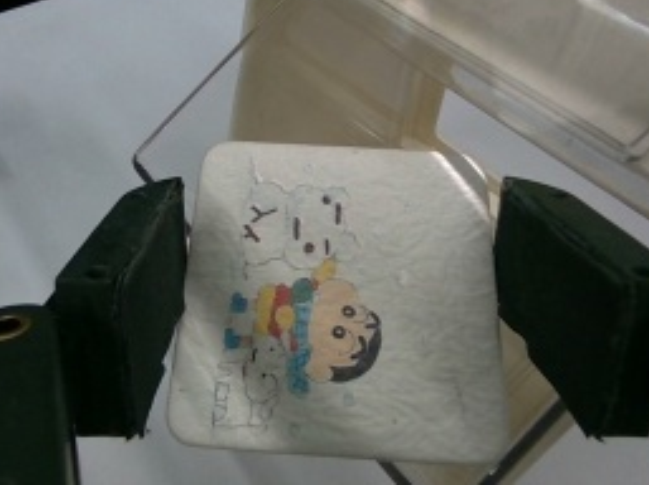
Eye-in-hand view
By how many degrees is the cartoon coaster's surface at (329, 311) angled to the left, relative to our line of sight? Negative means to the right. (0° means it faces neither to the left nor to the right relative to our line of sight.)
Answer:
-1
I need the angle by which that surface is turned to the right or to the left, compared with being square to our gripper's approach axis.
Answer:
4 degrees left.
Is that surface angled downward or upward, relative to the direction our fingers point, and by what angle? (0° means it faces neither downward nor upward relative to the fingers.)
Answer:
43 degrees up.
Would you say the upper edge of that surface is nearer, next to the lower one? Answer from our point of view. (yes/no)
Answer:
No.
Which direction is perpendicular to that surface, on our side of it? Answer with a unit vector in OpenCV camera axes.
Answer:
x=0.01, y=-0.34, z=-0.94
